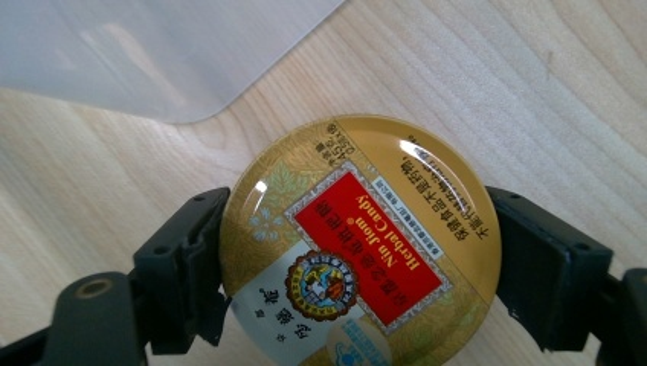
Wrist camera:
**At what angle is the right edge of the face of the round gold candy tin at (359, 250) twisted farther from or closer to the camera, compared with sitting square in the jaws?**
1 degree closer.

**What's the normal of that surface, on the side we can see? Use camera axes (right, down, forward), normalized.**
[-0.01, 0.07, -1.00]

